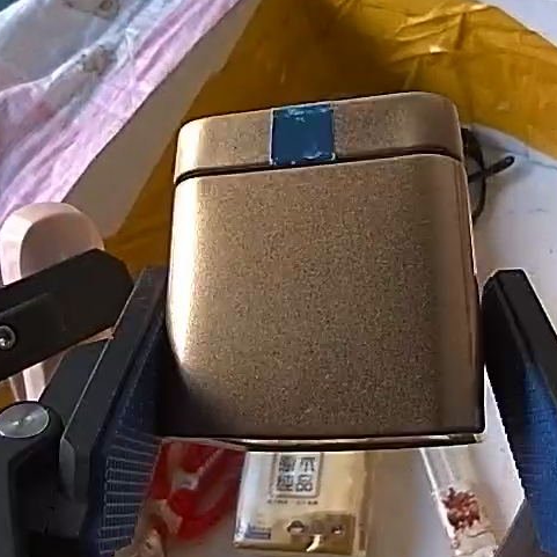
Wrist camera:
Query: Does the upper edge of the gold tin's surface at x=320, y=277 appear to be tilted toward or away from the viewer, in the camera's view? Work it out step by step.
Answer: Normal (right, down, forward): x=-0.30, y=-0.21, z=-0.93
Result: Away from the viewer
